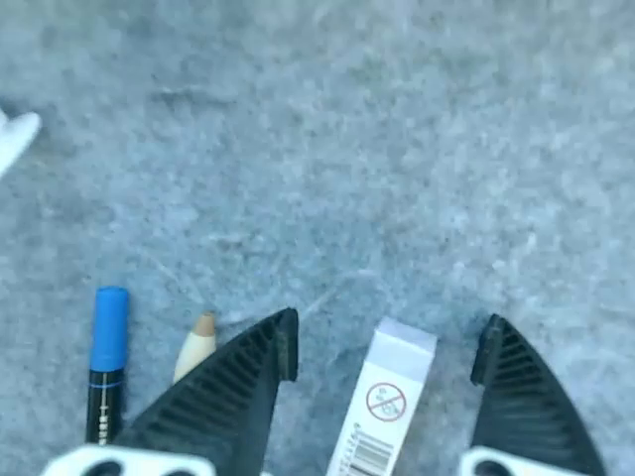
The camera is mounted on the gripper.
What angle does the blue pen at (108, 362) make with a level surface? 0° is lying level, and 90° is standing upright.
3 degrees

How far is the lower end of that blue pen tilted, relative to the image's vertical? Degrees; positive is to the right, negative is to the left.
-5

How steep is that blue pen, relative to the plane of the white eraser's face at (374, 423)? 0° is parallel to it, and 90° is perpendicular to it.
4 degrees

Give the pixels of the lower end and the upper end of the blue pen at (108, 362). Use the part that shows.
(101, 444) and (115, 287)

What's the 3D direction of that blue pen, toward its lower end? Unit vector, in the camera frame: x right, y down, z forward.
x=-0.11, y=0.99, z=0.05

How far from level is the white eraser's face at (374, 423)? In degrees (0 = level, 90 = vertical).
4 degrees

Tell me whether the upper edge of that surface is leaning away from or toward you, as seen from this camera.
toward

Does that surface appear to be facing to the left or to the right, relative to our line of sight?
left

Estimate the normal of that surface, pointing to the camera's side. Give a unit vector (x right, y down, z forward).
x=-0.30, y=0.08, z=-0.95

